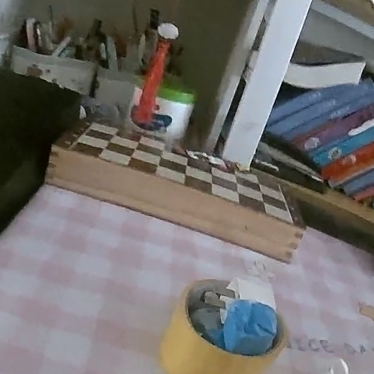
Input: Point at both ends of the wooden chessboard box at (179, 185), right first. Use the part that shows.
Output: (303, 232) and (53, 144)
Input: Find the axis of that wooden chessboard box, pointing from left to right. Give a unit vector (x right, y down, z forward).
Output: (0.94, 0.33, 0.04)
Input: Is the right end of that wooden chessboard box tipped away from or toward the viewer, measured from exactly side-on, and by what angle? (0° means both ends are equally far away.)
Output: Away from the viewer by 2°
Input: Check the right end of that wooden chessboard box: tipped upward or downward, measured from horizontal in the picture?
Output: Downward
